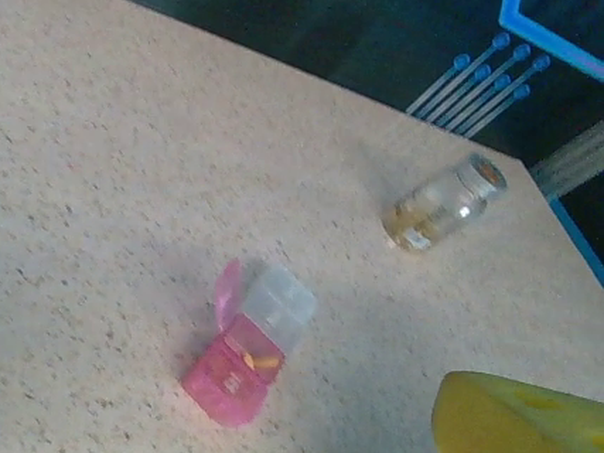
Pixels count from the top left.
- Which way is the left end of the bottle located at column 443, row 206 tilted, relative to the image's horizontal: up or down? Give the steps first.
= Ends: left column 393, row 240; right column 496, row 168
Result: down
